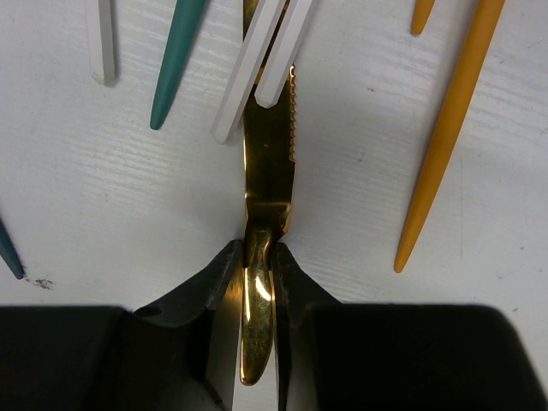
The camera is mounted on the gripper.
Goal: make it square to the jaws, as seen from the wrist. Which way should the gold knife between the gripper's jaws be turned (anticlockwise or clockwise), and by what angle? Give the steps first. Ends: upper (274,65); lower (253,385)
Axis, lower to upper (right, down, forward): x=0.07, y=-0.92, z=-0.39
Fingers: x=0.00, y=-0.76, z=0.65
Result: turn it anticlockwise by 4°
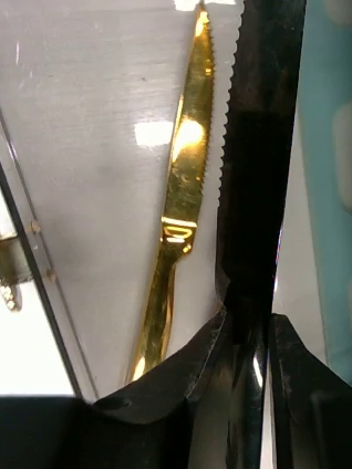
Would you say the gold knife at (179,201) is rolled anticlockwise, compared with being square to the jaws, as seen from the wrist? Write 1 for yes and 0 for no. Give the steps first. Ends: upper (214,6); lower (149,379)
Axis, lower to upper (right, down, forward): x=0.17, y=-0.97, z=-0.17
Fingers: x=0.14, y=-0.72, z=0.68
Result: 0
